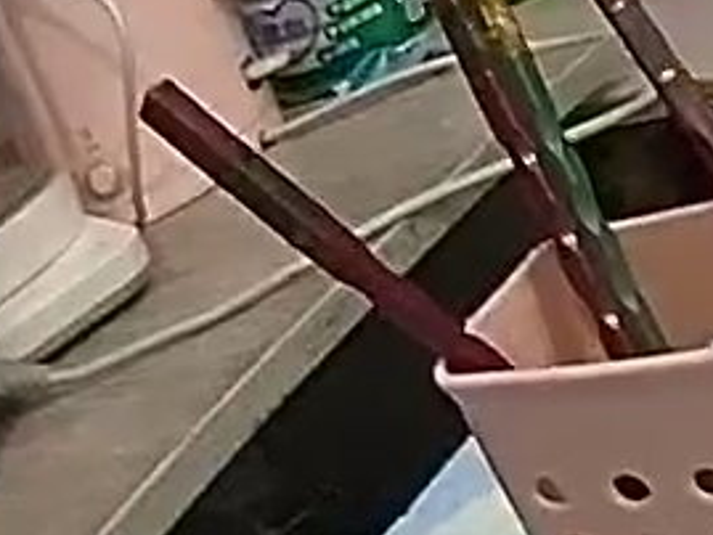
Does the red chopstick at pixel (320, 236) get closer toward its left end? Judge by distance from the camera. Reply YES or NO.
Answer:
YES
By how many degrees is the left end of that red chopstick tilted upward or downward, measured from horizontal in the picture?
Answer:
39° up
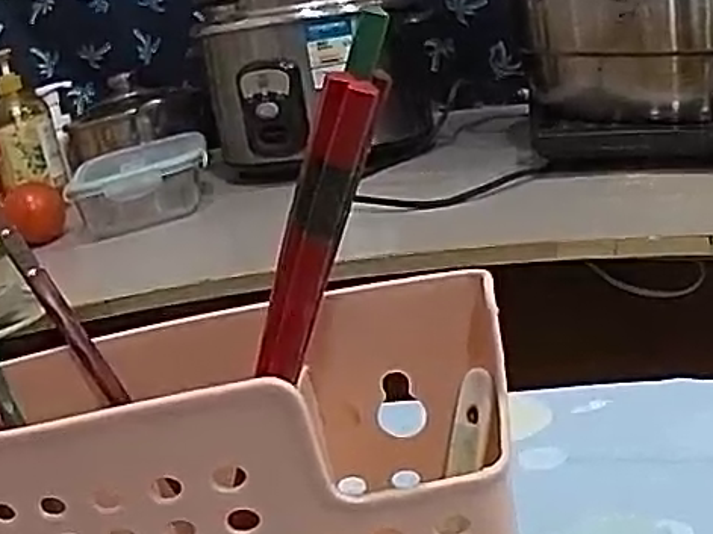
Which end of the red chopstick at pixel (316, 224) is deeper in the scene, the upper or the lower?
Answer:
lower
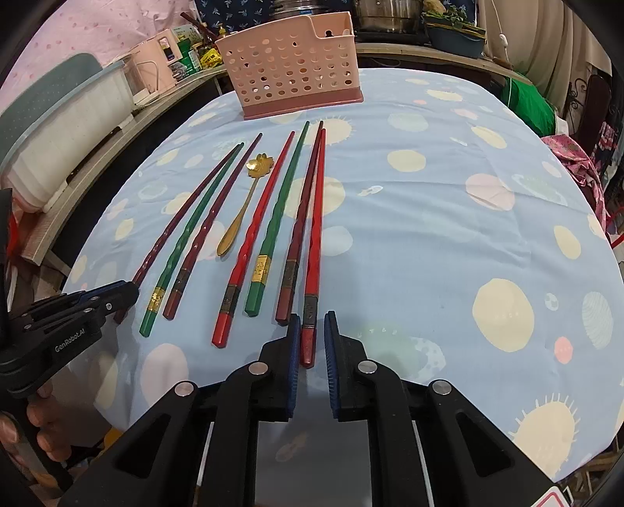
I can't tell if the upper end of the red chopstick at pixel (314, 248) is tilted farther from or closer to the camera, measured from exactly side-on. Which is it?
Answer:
farther
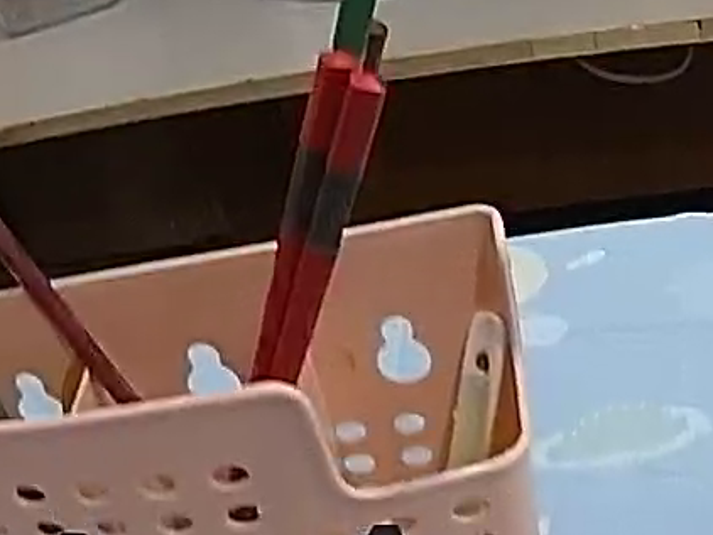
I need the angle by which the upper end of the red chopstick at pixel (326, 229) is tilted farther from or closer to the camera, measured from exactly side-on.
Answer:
37° closer
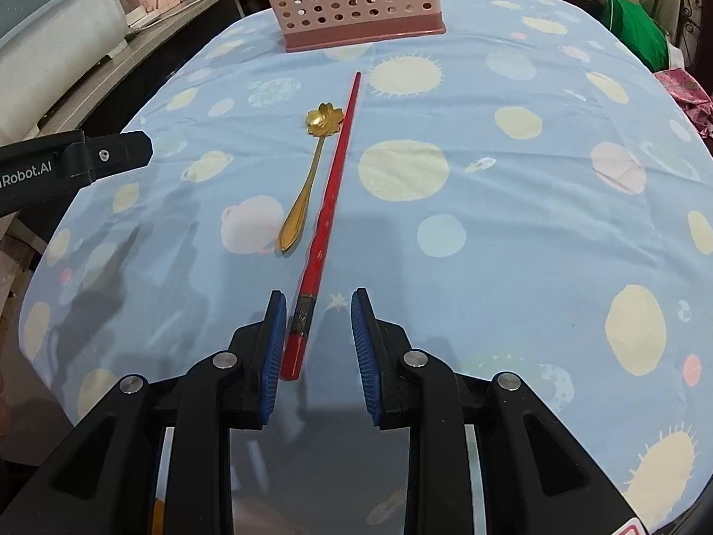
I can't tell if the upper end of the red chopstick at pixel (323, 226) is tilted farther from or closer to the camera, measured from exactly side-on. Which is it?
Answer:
farther
